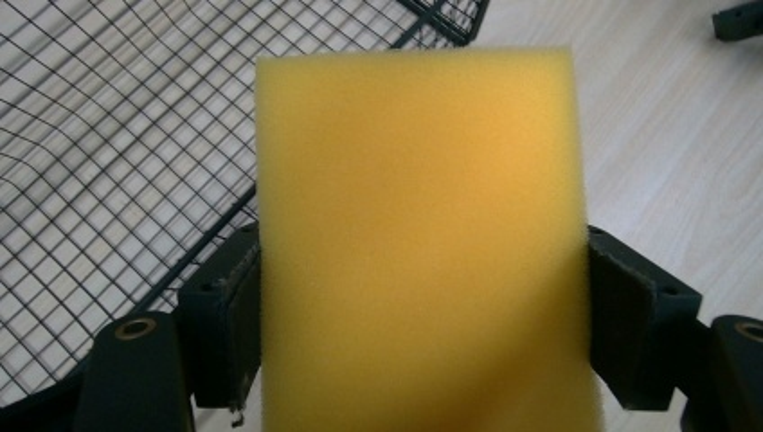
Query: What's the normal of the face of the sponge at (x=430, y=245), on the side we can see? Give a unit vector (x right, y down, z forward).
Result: [0.02, -0.03, -1.00]
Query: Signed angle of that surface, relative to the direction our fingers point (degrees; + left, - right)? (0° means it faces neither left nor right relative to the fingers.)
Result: -1
